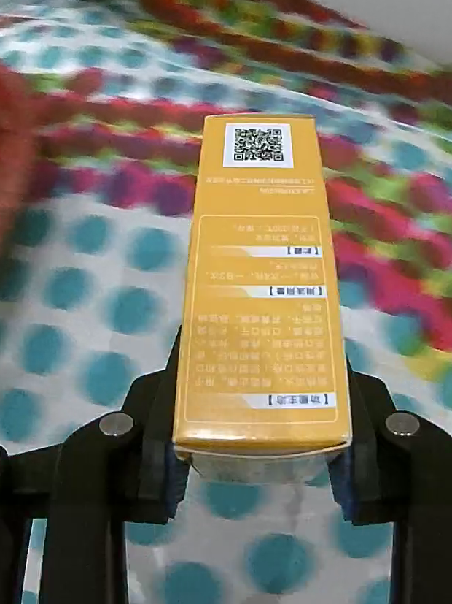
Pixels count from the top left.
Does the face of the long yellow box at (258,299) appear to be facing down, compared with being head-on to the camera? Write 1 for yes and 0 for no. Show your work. Normal (right, down, forward): [-0.05, -0.47, -0.88]
Result: 0
